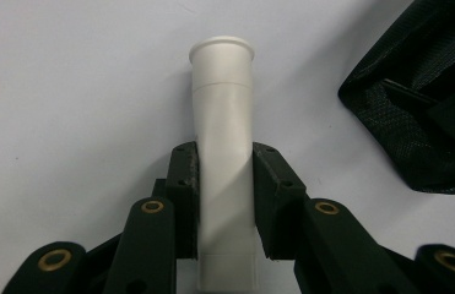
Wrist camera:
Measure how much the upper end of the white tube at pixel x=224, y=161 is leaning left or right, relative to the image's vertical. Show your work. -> Ends: upper x=222, y=36; lower x=227, y=293
Result: left by 1 degree
